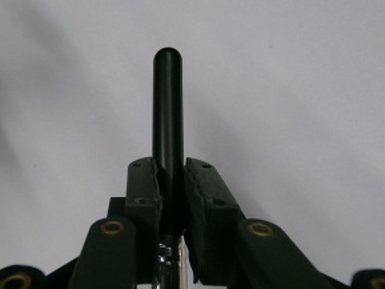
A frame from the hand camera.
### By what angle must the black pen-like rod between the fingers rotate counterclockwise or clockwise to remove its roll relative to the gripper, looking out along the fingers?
turn it clockwise by 2 degrees

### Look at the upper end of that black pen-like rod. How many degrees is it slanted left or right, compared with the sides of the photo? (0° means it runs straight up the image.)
left by 3 degrees

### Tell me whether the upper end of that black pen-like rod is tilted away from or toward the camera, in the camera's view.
away

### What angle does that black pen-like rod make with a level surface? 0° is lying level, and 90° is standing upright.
13 degrees

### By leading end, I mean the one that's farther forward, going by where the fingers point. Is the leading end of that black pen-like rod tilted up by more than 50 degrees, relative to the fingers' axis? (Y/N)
Y

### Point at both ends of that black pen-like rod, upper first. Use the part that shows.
column 165, row 48 and column 173, row 237

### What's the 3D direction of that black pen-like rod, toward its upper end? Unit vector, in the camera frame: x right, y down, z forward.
(-0.06, -0.98, 0.21)

